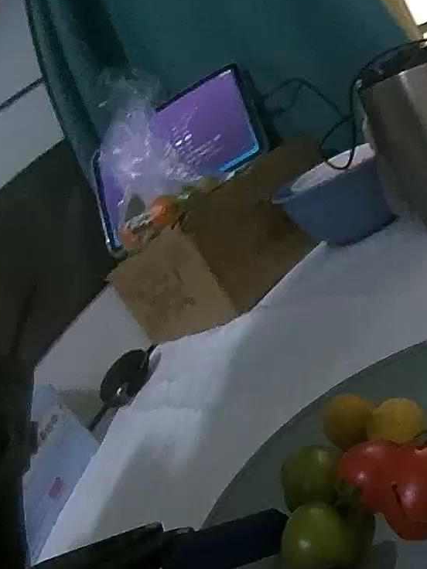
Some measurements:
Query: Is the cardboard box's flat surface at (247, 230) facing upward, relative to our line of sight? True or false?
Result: True.
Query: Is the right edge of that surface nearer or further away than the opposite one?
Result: Further away.
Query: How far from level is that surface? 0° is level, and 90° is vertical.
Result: 88 degrees.
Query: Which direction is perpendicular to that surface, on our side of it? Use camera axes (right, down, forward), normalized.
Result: x=0.50, y=-0.18, z=-0.85
